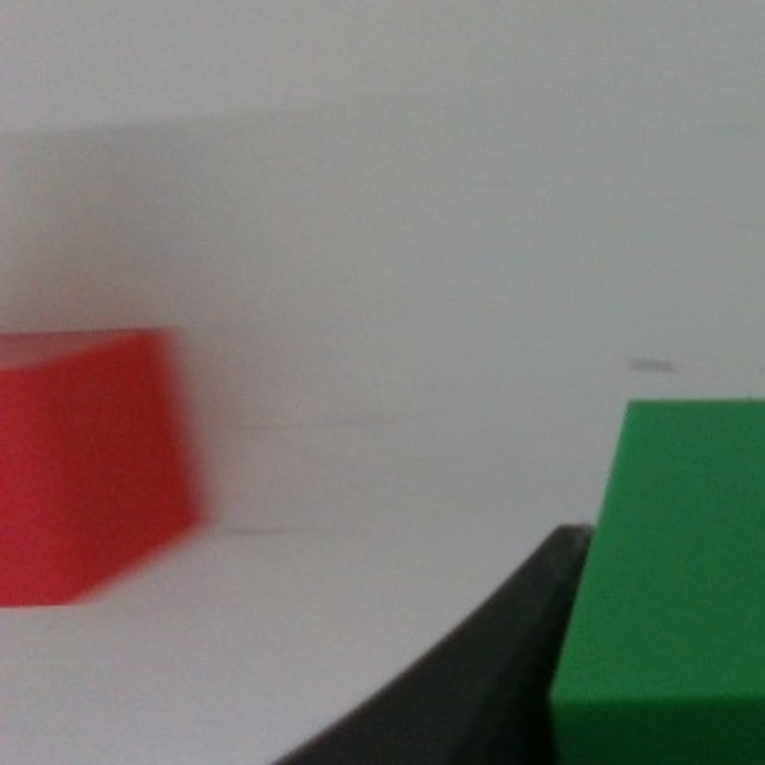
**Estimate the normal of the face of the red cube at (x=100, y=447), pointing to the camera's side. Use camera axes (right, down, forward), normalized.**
[0.91, -0.12, -0.40]

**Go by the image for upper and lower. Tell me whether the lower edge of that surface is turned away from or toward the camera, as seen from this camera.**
toward the camera

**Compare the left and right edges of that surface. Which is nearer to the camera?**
the left edge

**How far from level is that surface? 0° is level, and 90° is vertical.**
89°

